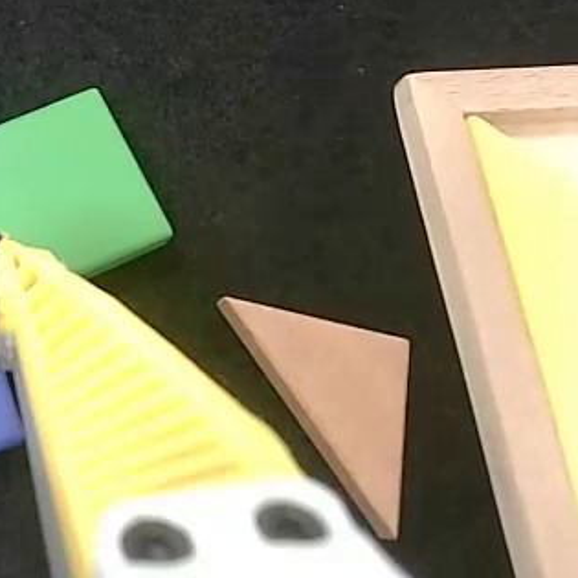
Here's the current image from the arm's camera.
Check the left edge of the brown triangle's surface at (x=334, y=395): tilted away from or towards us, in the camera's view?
Towards

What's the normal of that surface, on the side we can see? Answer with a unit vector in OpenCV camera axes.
x=0.27, y=-0.19, z=-0.94

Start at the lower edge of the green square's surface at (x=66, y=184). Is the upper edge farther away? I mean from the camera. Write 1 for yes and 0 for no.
1

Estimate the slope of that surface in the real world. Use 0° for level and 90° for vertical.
1°

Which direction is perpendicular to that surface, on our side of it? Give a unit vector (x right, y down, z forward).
x=0.30, y=-0.21, z=-0.93

